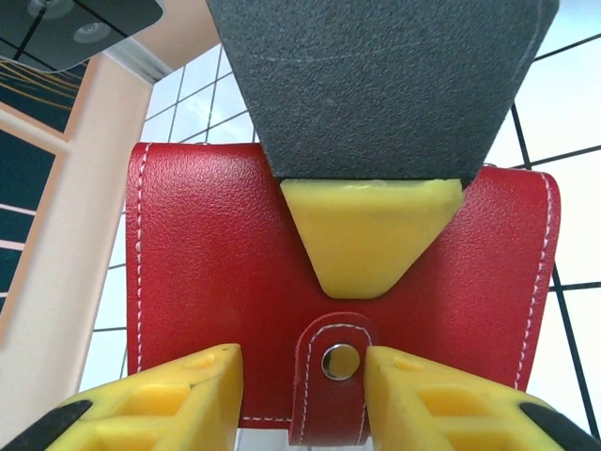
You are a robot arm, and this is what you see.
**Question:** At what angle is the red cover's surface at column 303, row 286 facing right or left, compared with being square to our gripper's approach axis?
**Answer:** right by 1 deg

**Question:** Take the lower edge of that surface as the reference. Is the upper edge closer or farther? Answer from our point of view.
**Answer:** closer

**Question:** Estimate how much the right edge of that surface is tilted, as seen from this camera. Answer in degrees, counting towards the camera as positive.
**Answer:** -2

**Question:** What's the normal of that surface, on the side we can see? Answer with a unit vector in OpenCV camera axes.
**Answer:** x=0.02, y=0.15, z=-0.99

